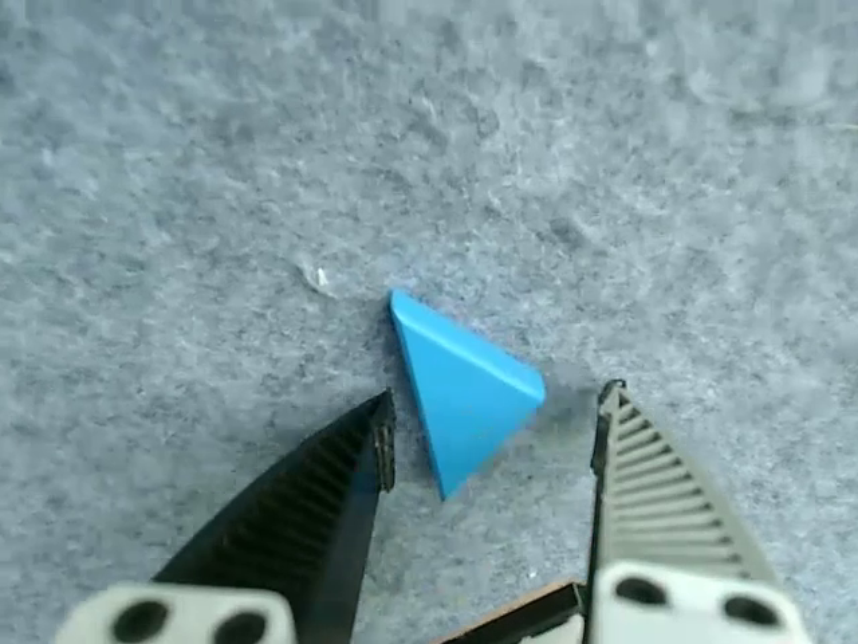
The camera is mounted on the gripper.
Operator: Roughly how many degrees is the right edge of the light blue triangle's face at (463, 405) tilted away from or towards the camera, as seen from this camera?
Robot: away by 4°
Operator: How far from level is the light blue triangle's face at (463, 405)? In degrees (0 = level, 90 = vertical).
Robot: 3°
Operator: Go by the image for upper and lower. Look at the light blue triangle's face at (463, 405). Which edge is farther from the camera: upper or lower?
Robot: lower
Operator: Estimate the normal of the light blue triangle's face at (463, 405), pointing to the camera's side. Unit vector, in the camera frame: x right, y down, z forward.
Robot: (0.00, 0.49, -0.87)
